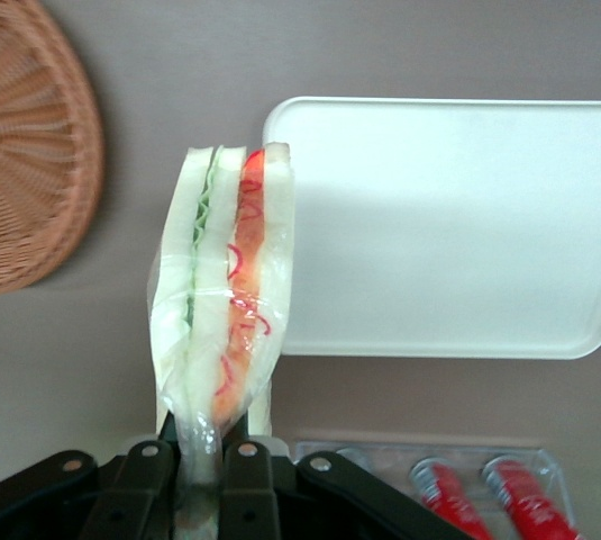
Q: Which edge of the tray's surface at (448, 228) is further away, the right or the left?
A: the right edge
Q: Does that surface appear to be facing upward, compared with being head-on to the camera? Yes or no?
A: no
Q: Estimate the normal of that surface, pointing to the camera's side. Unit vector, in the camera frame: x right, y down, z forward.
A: x=0.10, y=0.35, z=-0.93
